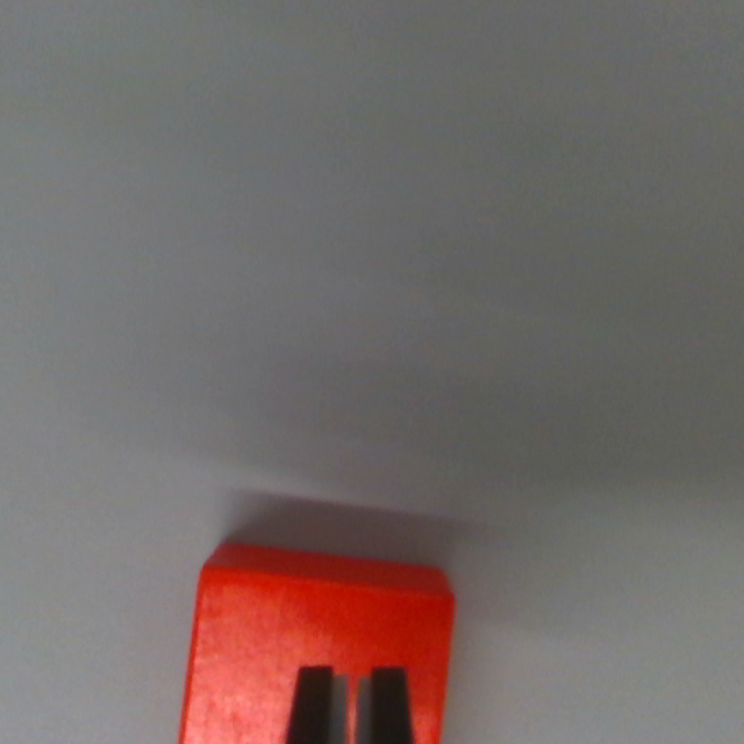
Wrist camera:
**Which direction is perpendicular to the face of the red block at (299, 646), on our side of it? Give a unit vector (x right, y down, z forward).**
[0.02, 0.02, -1.00]

